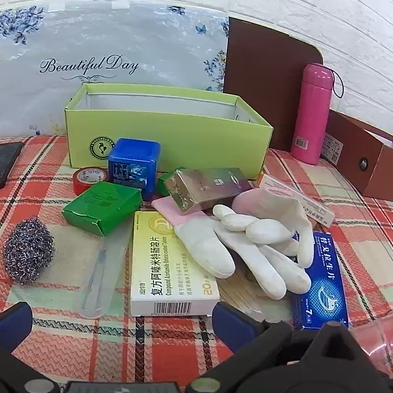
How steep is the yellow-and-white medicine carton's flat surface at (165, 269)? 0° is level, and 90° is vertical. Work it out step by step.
Normal (right, down, forward): x=0.10, y=-0.88, z=-0.47
Up: x=0.18, y=-0.82, z=-0.54
Result: 7°.
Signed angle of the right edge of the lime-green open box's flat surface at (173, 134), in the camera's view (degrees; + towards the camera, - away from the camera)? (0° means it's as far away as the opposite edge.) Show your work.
Normal (right, down, forward): x=0.15, y=0.60, z=-0.79
Result: -6
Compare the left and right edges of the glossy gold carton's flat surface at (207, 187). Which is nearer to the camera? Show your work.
Normal (right, down, forward): x=0.69, y=-0.52, z=-0.51
Result: The left edge.
